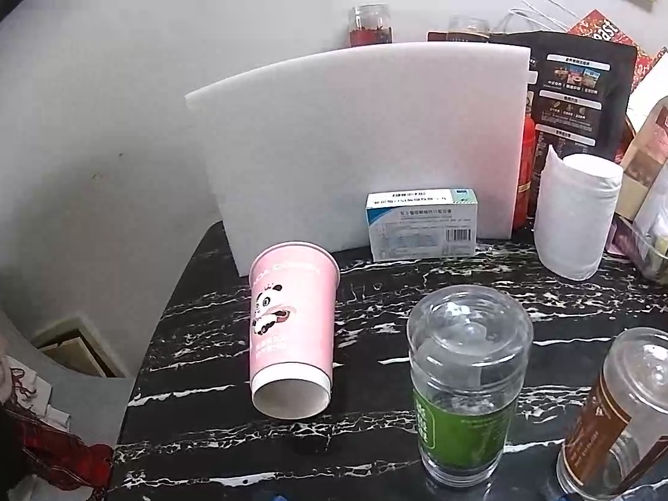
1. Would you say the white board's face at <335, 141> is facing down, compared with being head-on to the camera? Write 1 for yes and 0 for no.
1
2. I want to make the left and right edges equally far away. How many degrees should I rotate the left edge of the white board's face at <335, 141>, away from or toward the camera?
turn it 5° toward the camera
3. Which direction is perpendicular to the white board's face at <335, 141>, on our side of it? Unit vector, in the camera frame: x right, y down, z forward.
(-0.06, 0.55, -0.83)
